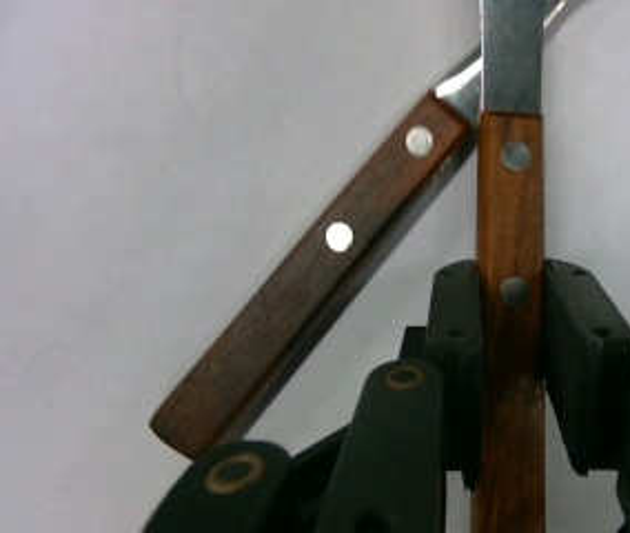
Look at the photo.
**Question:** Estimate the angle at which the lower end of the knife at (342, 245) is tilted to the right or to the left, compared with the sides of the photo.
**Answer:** 39° to the left.

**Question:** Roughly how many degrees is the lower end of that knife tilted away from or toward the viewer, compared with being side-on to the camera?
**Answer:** 13° away from the viewer.

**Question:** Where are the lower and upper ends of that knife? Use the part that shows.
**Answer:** (178, 451) and (489, 63)

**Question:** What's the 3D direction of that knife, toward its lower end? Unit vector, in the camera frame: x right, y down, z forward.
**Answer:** x=-0.59, y=0.77, z=0.24

